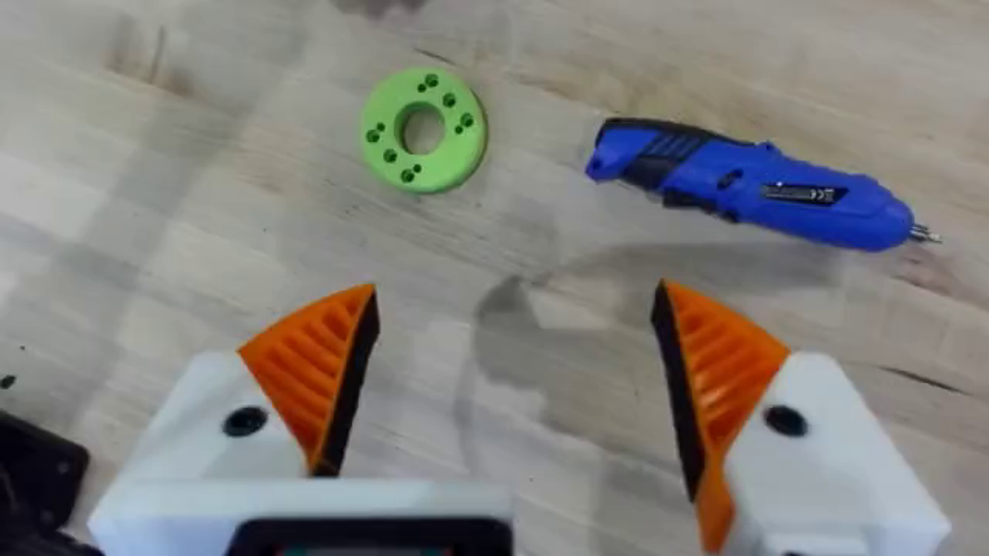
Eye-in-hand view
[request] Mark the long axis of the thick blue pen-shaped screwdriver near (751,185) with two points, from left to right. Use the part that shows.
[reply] (594,141) and (941,238)
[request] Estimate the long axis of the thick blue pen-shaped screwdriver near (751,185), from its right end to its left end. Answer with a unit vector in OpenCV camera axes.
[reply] x=-0.94, y=-0.31, z=0.17
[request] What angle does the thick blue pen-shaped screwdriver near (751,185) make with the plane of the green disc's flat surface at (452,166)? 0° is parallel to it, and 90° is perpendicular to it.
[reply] 3°.
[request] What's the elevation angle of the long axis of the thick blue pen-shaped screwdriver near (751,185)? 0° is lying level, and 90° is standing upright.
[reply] 3°.
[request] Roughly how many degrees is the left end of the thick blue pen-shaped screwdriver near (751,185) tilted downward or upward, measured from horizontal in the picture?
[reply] 16° up.
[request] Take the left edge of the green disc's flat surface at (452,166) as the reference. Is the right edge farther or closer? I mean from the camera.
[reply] Closer.
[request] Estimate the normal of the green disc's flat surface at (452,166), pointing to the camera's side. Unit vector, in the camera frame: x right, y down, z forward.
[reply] x=-0.12, y=0.02, z=-0.99
